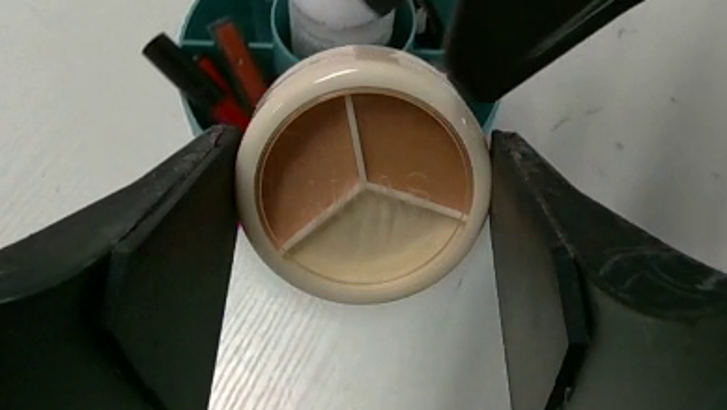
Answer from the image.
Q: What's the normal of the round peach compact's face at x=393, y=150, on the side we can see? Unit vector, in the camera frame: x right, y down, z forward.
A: [0.02, 0.44, -0.90]
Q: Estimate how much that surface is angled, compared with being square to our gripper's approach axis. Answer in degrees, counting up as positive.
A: 35
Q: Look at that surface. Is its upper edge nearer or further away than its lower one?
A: nearer
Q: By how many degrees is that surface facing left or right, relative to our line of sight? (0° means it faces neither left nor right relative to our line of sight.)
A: 4° right
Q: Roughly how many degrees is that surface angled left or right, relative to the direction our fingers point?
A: 5° right
